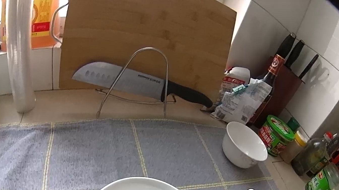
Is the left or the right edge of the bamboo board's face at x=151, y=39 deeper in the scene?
Right

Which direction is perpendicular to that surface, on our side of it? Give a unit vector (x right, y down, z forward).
[0.43, 0.24, -0.87]

